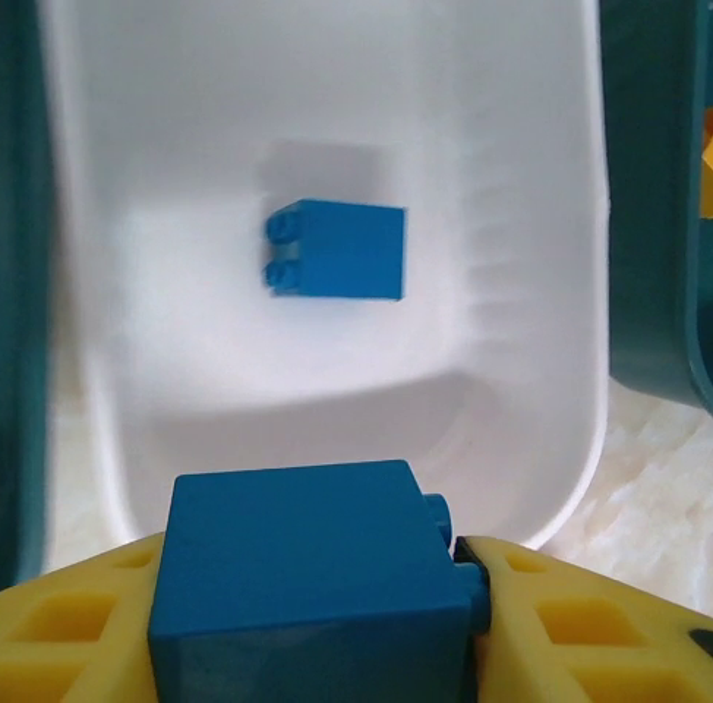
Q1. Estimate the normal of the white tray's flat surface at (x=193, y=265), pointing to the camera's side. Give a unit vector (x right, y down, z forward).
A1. [0.39, 0.06, -0.92]

